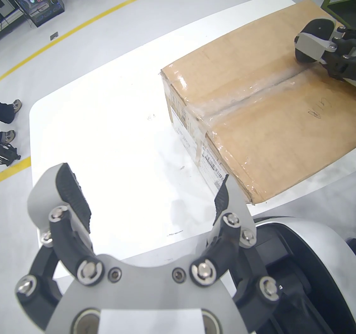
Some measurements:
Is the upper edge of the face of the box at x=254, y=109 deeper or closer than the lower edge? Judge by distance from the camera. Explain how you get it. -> Normal (right, down, forward): (-0.05, -0.28, -0.96)
Result: Deeper
